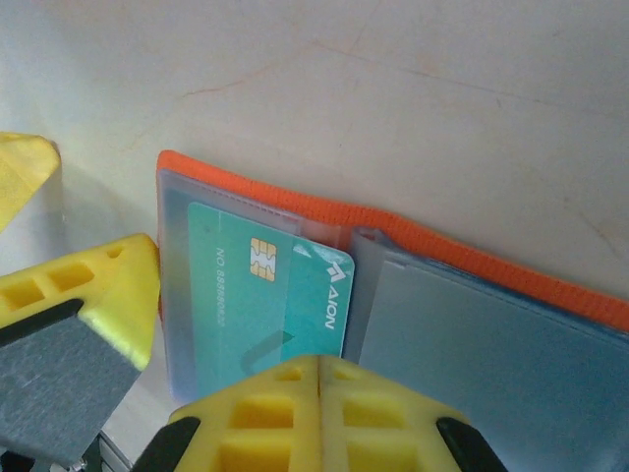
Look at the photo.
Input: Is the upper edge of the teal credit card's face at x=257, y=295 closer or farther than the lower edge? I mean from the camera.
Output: closer
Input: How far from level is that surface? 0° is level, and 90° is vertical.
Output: 5 degrees
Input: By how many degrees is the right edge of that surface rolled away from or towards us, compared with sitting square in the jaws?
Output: 29 degrees towards
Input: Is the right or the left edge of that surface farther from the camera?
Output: left
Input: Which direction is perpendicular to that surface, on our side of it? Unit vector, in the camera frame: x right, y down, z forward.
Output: [-0.50, 0.32, -0.81]
